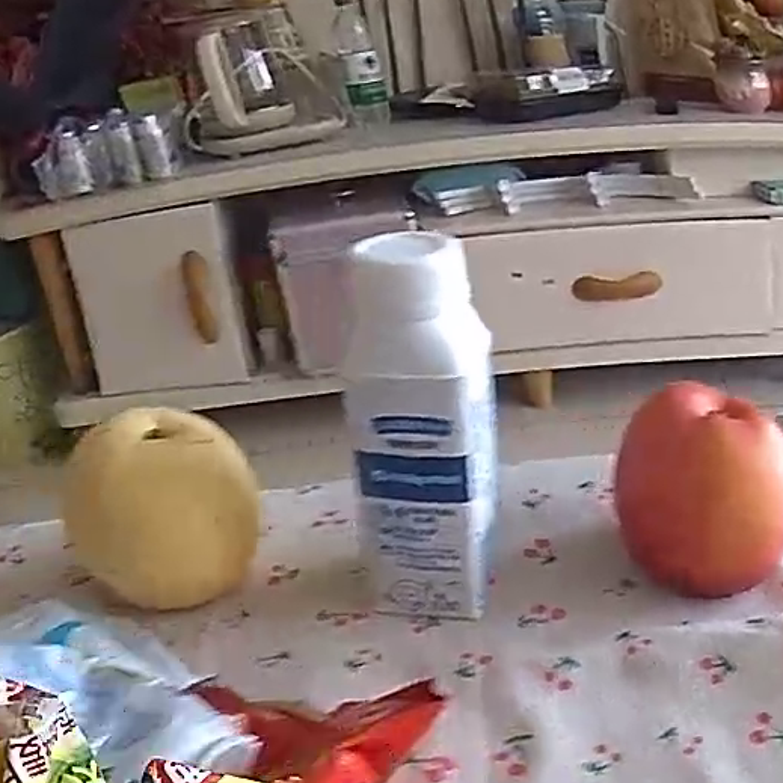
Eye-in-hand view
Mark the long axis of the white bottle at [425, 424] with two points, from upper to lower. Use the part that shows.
[409, 232] and [430, 618]
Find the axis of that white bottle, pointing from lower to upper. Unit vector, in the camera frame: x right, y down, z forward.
(-0.06, -0.95, -0.32)
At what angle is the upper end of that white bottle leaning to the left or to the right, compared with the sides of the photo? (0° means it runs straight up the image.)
left by 3 degrees
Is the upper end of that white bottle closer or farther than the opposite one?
closer
